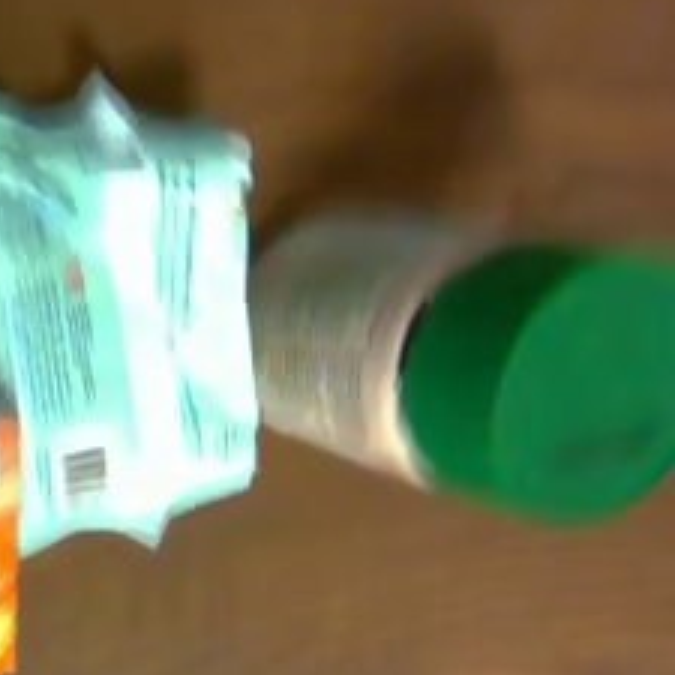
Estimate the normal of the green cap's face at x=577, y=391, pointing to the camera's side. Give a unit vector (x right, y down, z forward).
x=0.69, y=0.18, z=-0.70
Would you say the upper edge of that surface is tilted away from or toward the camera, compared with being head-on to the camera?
toward
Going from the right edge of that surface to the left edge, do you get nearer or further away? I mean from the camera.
nearer
